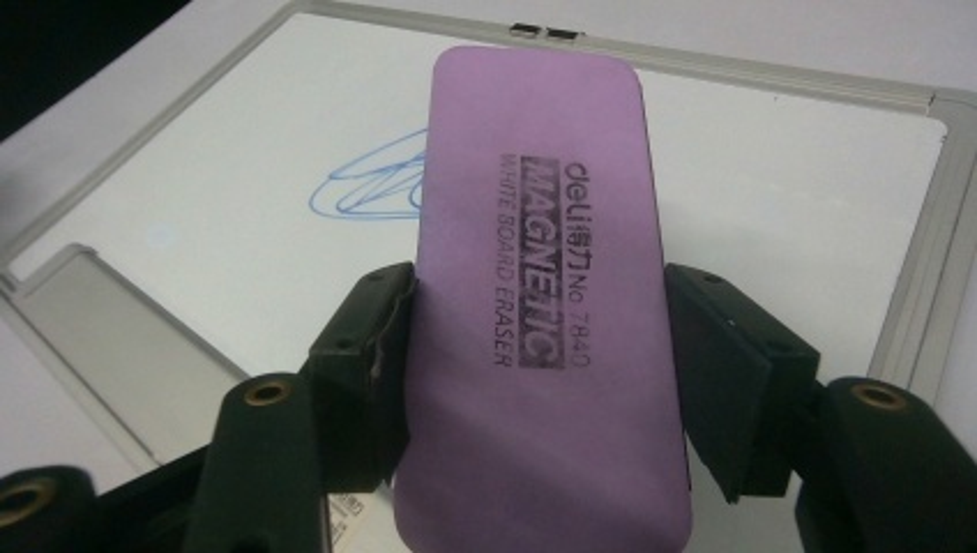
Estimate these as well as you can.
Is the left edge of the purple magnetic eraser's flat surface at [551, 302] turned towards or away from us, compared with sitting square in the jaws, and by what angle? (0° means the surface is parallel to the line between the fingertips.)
0°
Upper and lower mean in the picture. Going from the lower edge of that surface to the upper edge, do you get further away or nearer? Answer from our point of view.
Further away
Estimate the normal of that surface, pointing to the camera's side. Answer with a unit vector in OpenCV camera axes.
[0.01, -0.37, -0.93]
